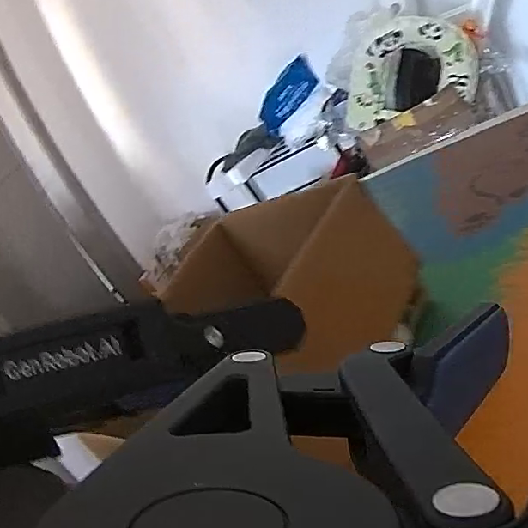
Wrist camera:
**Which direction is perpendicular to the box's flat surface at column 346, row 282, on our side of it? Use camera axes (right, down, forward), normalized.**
x=0.57, y=-0.22, z=-0.79

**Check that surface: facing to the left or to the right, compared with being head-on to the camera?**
Right.

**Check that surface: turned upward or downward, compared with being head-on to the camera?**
Up.

